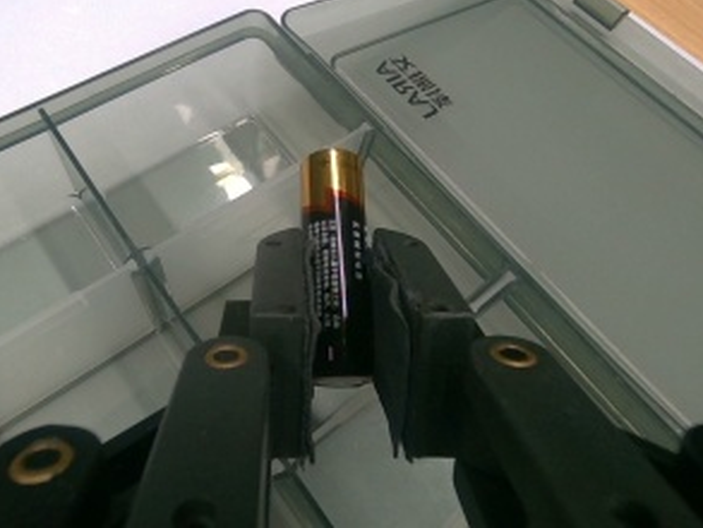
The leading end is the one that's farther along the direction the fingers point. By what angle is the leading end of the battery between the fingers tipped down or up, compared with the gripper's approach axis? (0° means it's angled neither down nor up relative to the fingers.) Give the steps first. Ends: upper [329, 149]; lower [348, 385]
Axis, lower to upper (right, down, forward): (-0.08, -0.96, 0.28)
Fingers: (-0.11, -0.35, 0.93)
Result: 53 degrees up.
